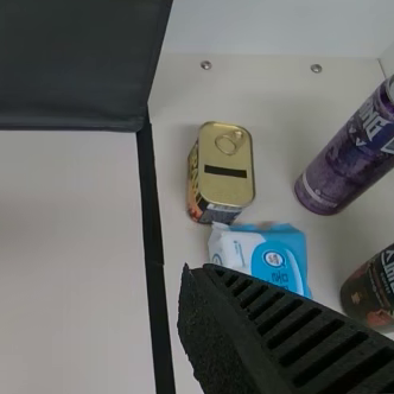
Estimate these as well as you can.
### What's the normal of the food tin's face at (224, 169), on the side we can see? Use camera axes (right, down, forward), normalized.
(0.25, -0.52, -0.82)

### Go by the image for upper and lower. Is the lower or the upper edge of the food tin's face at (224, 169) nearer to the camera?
the lower edge

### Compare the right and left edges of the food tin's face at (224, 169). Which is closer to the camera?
the left edge

